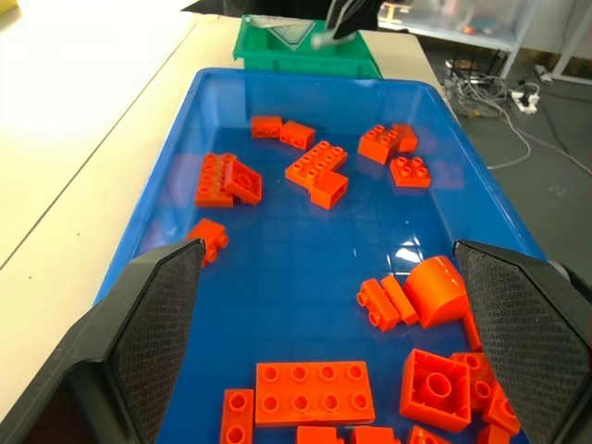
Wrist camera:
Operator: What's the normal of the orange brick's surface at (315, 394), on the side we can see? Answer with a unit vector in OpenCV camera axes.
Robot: x=0.08, y=-0.70, z=-0.71
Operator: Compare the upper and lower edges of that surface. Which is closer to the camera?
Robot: lower
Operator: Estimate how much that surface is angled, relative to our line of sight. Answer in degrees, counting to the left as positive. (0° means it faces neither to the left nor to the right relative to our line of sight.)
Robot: -7
